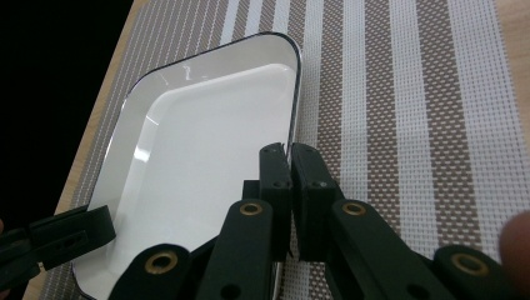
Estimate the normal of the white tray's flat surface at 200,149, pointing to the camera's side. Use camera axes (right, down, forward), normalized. x=-0.53, y=-0.34, z=-0.78
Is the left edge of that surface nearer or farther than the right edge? Farther
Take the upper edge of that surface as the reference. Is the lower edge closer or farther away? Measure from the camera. Closer
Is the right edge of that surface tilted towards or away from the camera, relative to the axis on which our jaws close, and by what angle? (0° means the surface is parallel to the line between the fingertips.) Towards the camera by 32 degrees
